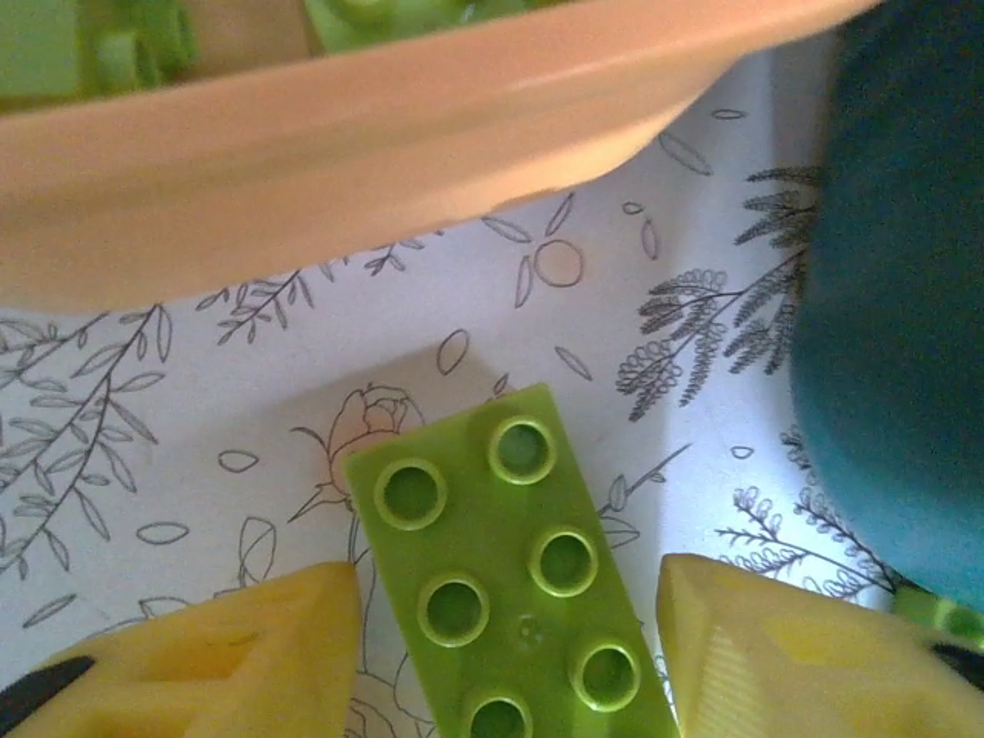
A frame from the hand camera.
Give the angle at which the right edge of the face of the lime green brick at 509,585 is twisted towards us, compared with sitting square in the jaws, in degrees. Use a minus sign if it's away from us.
-8

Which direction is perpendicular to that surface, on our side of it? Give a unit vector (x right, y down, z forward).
x=0.11, y=-0.12, z=-0.99

